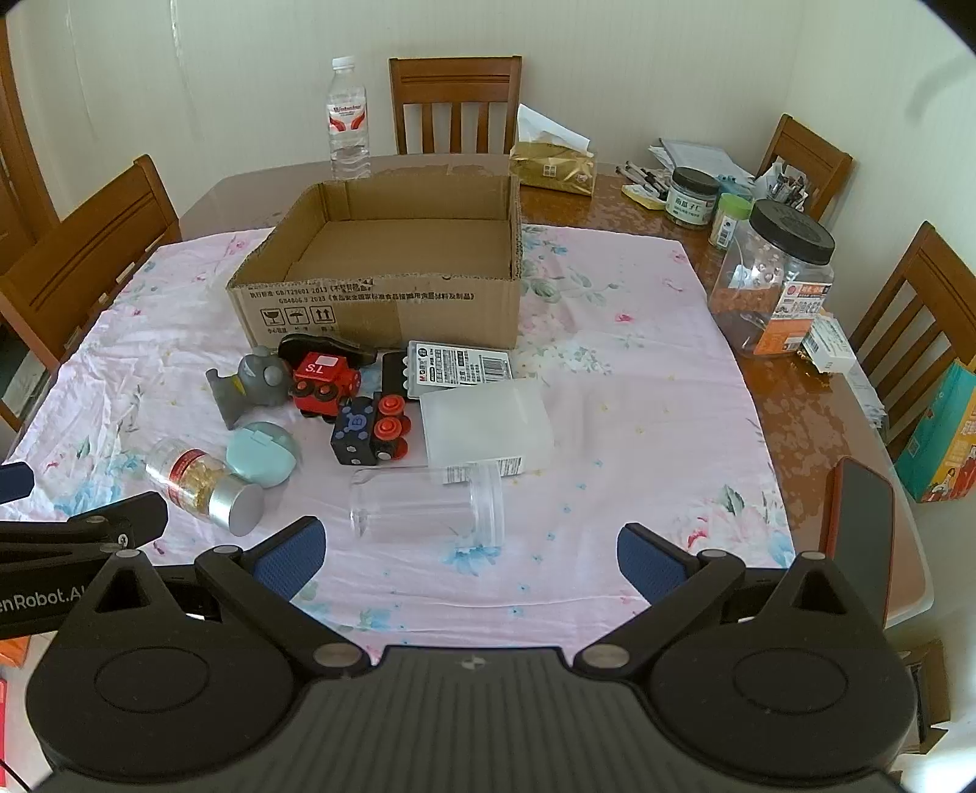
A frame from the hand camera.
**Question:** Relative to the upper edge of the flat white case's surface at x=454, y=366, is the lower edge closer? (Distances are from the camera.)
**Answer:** Yes.

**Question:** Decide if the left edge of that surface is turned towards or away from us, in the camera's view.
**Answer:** Towards.

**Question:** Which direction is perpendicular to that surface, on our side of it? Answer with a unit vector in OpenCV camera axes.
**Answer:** [0.25, -0.65, -0.72]

